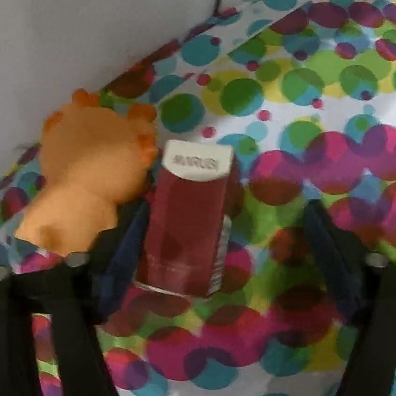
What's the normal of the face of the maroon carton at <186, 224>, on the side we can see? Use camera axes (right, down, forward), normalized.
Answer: (-0.22, -0.21, -0.95)
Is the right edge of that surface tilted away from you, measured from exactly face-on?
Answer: no
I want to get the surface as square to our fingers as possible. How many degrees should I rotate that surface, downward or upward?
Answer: turn it down by 42°
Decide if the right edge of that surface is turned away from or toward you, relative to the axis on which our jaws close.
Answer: toward
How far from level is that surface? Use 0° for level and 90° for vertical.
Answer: 1°
